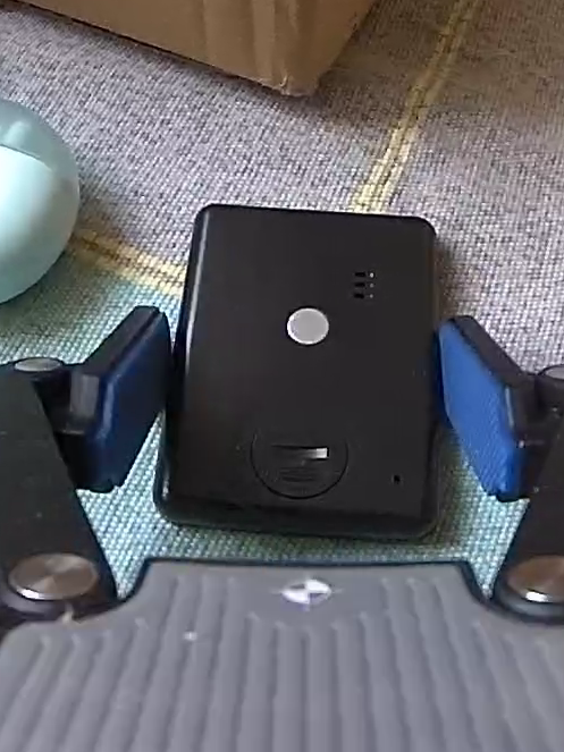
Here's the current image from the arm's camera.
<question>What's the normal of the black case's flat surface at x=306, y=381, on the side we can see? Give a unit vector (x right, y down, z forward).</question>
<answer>x=0.00, y=-0.36, z=-0.93</answer>
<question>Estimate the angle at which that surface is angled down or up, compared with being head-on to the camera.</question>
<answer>up by 21°</answer>
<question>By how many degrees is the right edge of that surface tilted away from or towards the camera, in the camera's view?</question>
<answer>away by 1°</answer>
